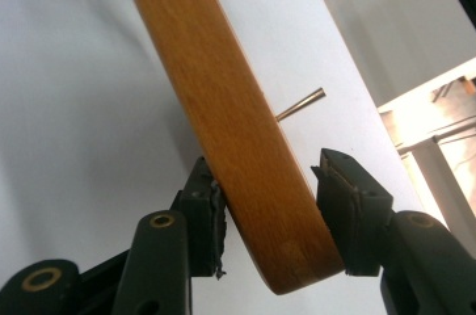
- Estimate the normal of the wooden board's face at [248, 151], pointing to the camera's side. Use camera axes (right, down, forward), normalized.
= [-0.02, -0.08, -1.00]
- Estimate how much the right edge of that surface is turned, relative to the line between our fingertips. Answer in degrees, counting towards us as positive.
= -1
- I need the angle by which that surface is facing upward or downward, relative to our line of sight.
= 6 degrees up
